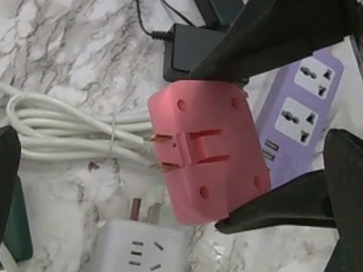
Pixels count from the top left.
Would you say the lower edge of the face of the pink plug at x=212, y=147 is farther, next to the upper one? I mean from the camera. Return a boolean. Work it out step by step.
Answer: Normal (right, down, forward): (0.62, -0.27, -0.73)
Result: false
